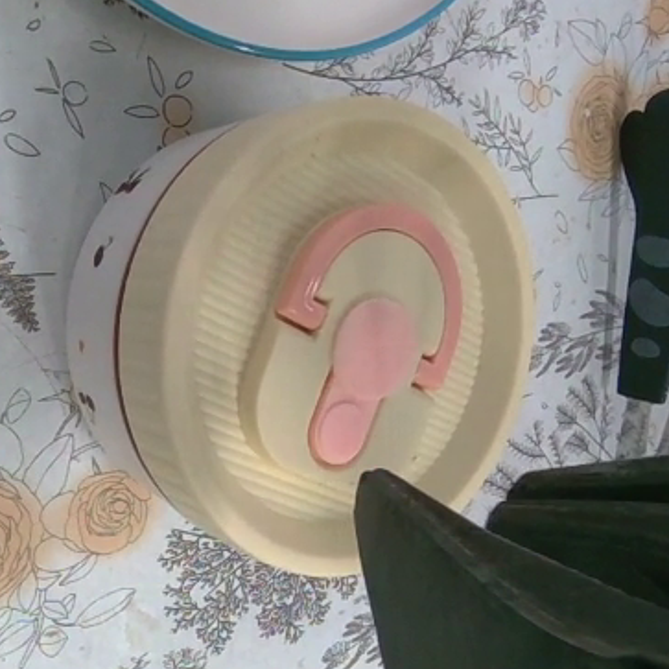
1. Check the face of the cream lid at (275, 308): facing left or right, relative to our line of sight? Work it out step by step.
Normal (right, down, forward): x=0.65, y=0.09, z=-0.75
Result: right
